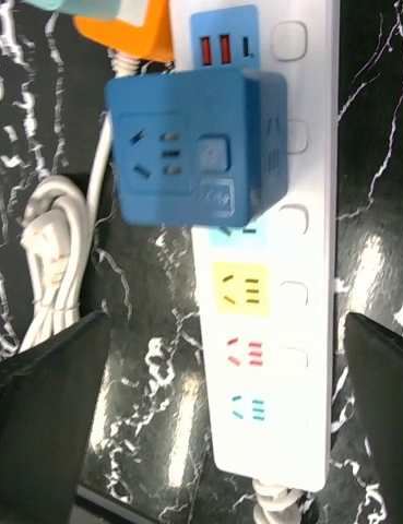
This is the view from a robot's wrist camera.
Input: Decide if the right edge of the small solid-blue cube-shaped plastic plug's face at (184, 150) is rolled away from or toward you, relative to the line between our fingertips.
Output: Toward.
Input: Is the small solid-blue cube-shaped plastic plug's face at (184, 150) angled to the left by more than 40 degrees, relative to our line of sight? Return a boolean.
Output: False
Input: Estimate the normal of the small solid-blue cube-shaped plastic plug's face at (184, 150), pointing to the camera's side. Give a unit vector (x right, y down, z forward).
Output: x=-0.41, y=0.32, z=-0.85
